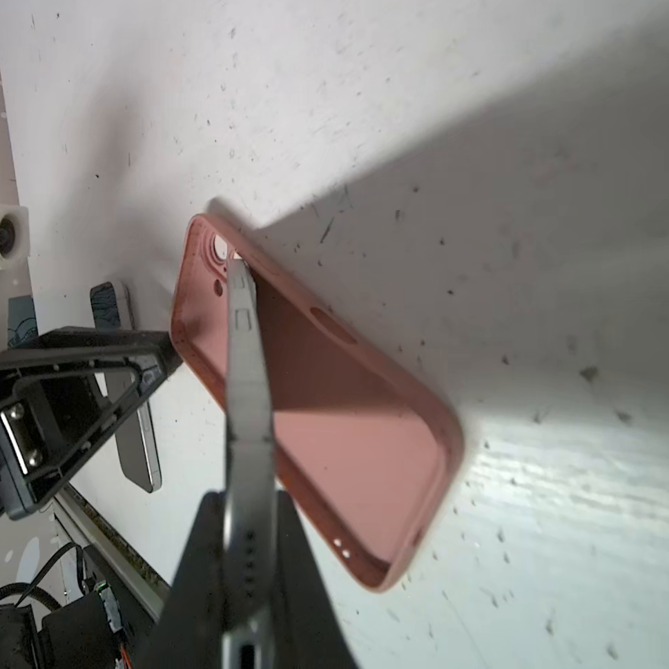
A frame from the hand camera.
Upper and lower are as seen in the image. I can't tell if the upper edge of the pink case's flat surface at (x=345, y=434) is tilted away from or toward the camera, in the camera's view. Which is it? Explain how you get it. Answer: Normal (right, down, forward): x=-0.67, y=0.18, z=-0.72
Result: Toward
